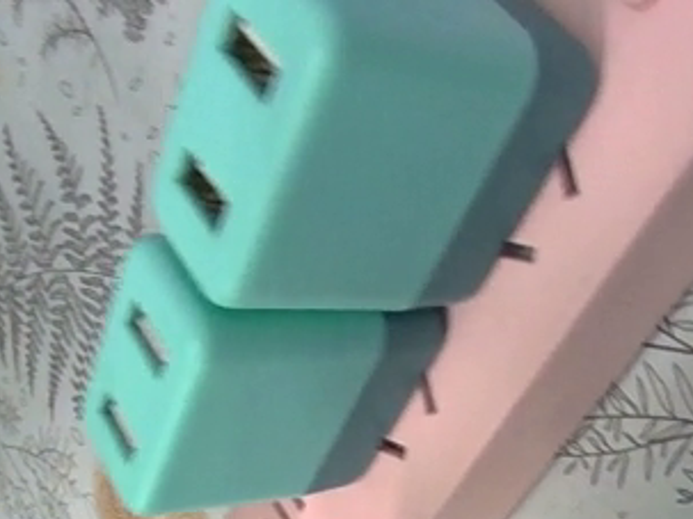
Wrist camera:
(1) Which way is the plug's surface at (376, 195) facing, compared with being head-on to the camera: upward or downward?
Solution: Downward.
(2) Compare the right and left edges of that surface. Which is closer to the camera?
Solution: The left edge.
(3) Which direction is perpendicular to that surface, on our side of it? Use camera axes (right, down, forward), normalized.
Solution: [0.47, 0.60, -0.65]
